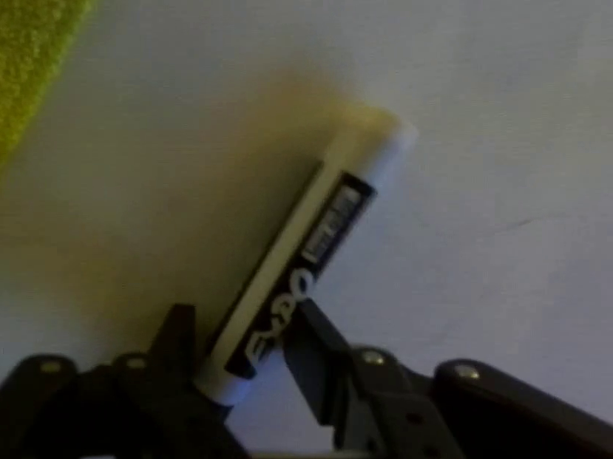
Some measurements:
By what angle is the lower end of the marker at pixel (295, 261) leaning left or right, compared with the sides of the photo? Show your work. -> Ends: lower (207, 397); upper (392, 114)
Result: 33 deg left.
